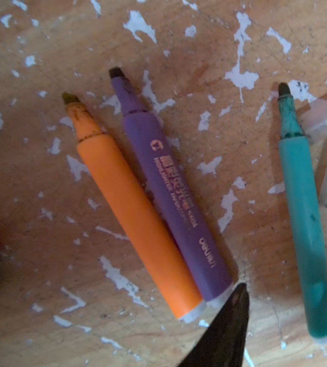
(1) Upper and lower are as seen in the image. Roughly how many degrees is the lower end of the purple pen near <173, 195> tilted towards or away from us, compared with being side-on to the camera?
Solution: 8° towards us.
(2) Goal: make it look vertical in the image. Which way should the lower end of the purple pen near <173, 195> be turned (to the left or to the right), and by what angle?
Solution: Turn it 25° to the left.
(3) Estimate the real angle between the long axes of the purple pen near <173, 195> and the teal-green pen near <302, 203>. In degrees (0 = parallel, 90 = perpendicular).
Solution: 15°.
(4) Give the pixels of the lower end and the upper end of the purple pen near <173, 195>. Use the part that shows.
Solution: <224, 303> and <113, 67>
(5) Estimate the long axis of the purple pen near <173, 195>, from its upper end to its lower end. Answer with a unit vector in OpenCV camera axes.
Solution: x=0.39, y=0.91, z=-0.16
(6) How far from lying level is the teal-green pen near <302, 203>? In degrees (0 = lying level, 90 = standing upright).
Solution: 3°.
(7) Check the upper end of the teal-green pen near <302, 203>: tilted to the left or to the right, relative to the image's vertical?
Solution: To the left.
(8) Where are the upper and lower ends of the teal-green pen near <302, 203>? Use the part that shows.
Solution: <282, 83> and <326, 343>
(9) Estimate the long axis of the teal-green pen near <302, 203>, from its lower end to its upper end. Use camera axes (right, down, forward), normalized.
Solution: x=-0.16, y=-0.98, z=0.06
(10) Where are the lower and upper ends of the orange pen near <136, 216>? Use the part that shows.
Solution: <196, 318> and <64, 93>
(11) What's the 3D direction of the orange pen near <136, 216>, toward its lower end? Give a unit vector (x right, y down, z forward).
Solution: x=0.46, y=0.86, z=-0.22
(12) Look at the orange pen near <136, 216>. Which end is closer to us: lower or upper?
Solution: The lower end.
